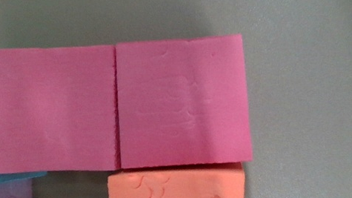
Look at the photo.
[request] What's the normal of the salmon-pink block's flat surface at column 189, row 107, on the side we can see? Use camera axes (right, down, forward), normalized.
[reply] x=-0.09, y=-0.16, z=-0.98
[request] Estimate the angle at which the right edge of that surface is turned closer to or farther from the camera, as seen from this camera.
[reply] 3 degrees closer.
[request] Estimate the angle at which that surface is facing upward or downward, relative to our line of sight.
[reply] 7 degrees up.
